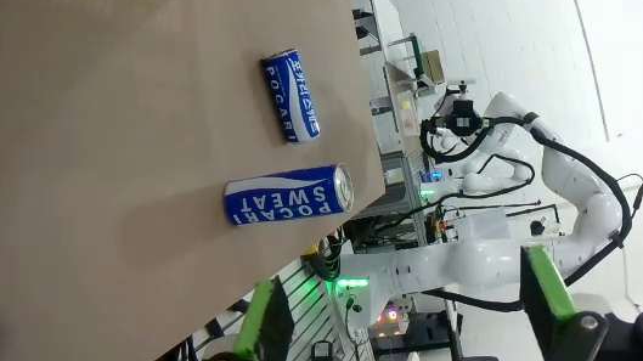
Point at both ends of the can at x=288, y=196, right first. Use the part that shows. x=352, y=186 and x=224, y=205
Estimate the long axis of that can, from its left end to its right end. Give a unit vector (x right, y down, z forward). [0.92, -0.15, -0.35]
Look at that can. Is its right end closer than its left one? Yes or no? yes
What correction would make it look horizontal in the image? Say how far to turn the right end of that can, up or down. turn it 8° down
